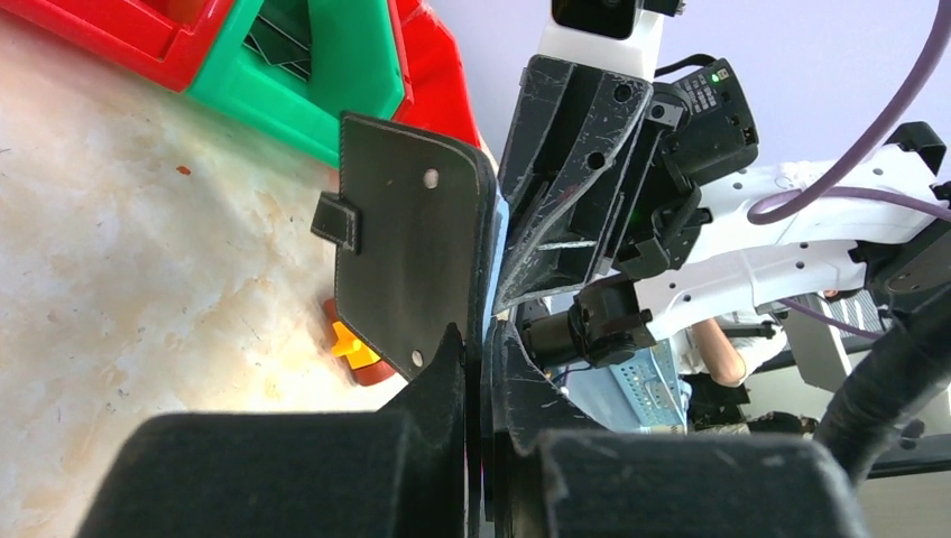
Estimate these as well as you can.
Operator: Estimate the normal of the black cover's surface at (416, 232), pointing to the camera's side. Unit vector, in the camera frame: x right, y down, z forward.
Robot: (-0.78, 0.12, -0.62)
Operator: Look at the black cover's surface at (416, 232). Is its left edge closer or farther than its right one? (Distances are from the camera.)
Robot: farther
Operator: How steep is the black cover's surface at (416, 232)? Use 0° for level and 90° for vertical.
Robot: 64 deg
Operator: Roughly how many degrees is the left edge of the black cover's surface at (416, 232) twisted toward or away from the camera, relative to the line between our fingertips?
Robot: 50 deg away
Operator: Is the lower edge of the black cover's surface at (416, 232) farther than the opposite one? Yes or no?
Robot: yes
